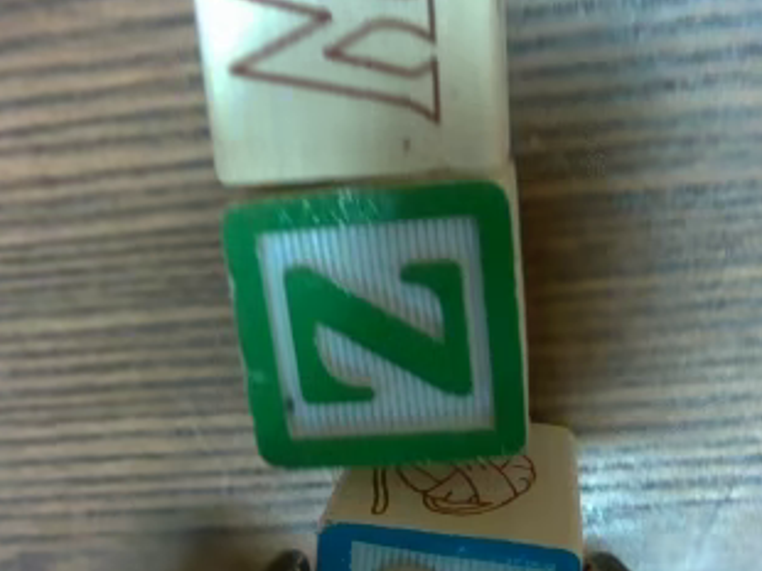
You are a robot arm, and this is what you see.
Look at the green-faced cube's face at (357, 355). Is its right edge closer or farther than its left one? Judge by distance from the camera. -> closer
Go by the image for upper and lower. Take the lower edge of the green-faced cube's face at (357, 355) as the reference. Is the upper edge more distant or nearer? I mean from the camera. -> nearer
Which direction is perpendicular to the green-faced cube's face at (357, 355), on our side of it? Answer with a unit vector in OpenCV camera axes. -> [-0.15, 0.26, -0.95]
